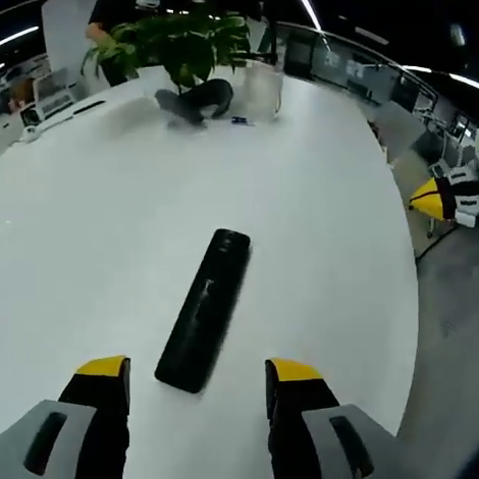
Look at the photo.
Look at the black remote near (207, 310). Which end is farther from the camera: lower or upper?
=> upper
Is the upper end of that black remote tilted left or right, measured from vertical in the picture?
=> right
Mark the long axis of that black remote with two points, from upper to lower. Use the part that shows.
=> (235, 231) and (176, 387)
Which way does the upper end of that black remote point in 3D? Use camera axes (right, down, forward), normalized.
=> (0.25, -0.76, 0.60)
